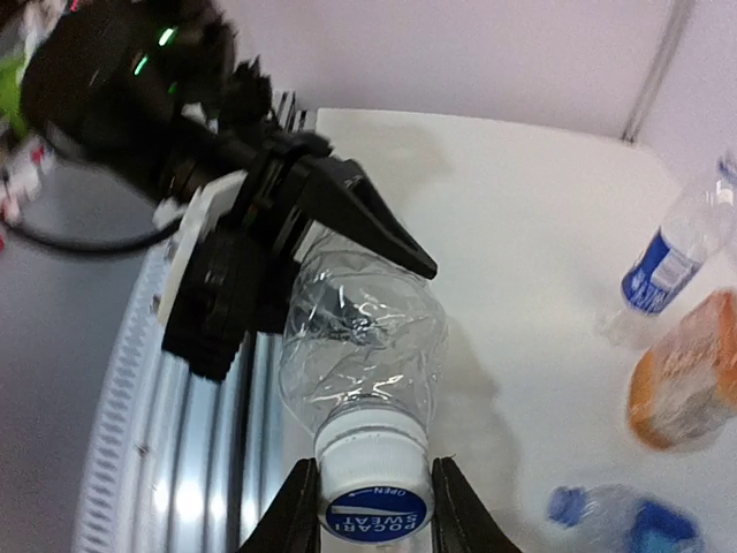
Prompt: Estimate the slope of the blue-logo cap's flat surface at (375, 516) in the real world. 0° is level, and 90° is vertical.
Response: 54°

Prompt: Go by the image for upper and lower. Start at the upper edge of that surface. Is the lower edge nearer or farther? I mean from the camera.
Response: farther

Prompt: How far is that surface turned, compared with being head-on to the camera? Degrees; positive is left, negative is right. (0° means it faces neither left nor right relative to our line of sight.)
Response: -7

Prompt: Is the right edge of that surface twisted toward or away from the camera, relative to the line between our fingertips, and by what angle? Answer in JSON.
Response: {"direction": "away", "degrees": 3}

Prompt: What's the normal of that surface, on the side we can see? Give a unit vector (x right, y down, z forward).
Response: [0.06, 0.26, -0.96]

